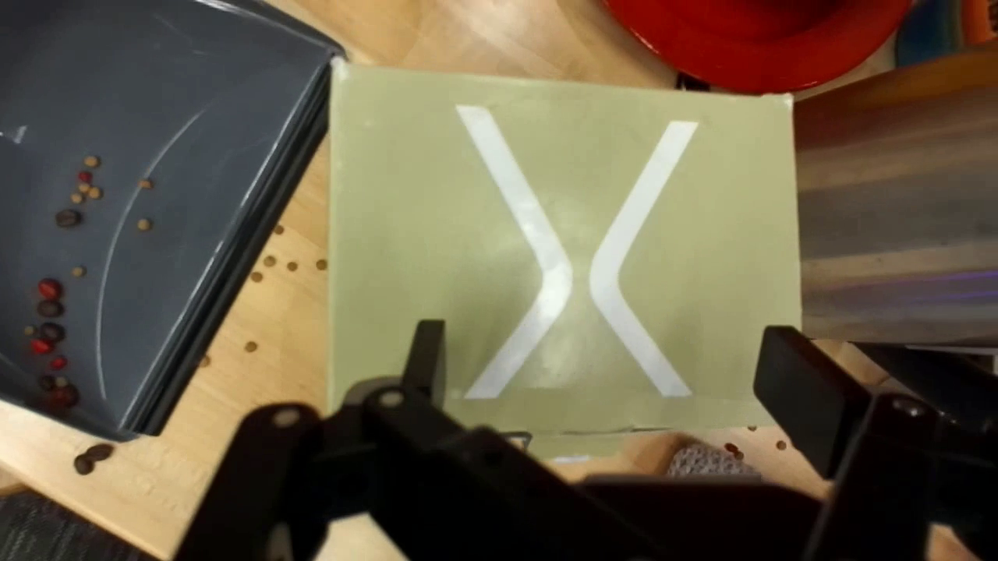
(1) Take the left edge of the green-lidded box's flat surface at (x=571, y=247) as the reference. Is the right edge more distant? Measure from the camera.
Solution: Yes.
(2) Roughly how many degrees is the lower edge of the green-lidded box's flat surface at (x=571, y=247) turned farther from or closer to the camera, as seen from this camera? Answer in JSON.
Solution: {"direction": "closer", "degrees": 7}
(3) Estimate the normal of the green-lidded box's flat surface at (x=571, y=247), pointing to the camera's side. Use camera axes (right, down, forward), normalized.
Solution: [0.19, -0.06, -0.98]
